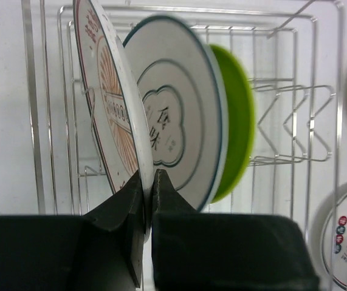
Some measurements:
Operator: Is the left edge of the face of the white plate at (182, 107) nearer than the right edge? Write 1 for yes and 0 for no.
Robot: 0
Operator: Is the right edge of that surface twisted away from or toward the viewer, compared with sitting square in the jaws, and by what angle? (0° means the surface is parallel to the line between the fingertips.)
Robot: toward by 47°
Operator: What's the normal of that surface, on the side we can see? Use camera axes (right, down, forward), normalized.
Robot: [-0.69, 0.10, -0.71]
